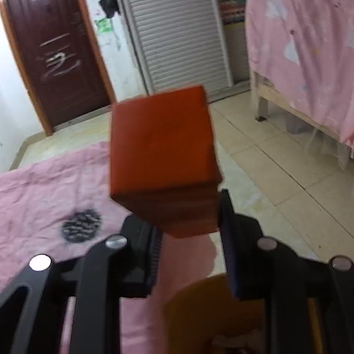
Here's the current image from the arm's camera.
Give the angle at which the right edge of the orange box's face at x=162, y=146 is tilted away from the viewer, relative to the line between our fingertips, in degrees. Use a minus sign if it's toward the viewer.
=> -5
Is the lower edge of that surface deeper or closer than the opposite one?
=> Closer.
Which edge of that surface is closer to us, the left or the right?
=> The right edge.
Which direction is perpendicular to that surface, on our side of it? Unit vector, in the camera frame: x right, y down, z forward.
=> [-0.14, -0.20, -0.97]
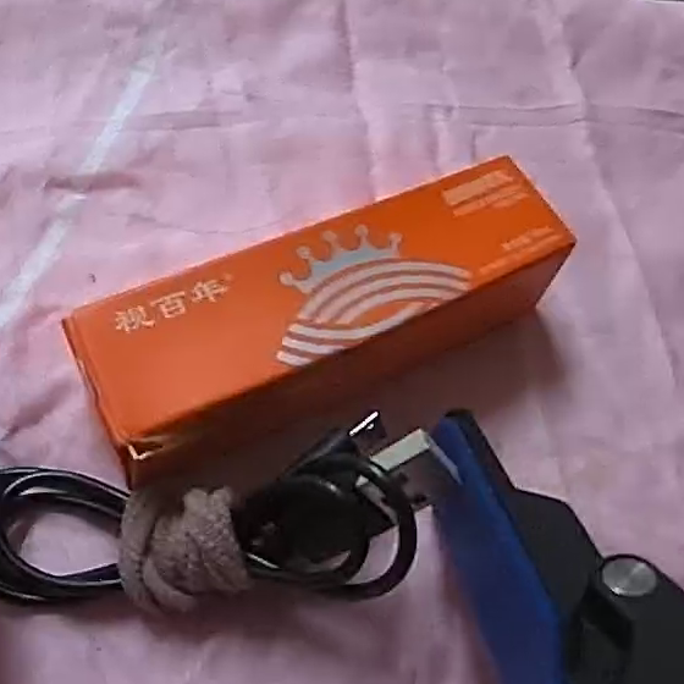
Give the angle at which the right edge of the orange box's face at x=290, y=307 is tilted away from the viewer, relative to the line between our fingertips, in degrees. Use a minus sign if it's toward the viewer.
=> 3
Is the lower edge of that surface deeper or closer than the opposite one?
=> Closer.
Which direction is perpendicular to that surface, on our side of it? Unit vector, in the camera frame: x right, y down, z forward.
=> [0.21, -0.45, -0.87]
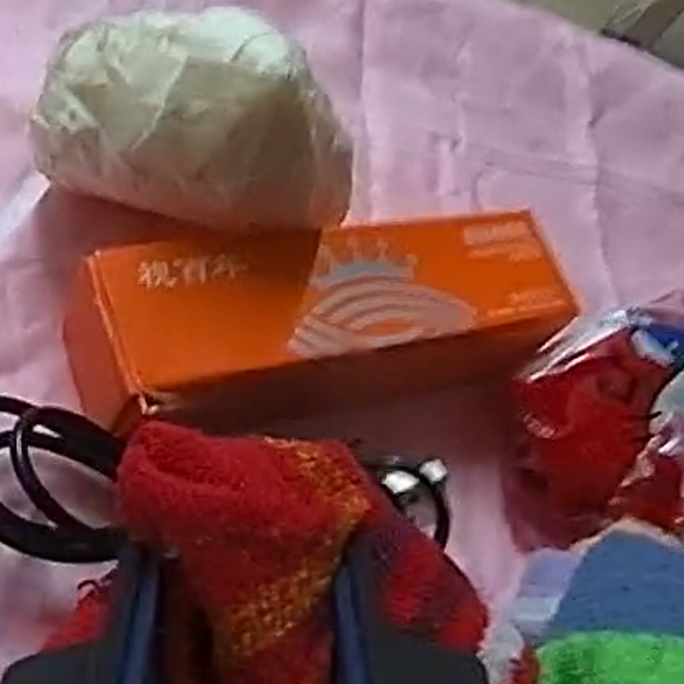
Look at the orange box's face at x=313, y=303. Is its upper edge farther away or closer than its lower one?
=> Farther away.
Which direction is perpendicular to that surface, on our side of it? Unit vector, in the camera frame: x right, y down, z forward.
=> [0.43, -0.47, -0.77]
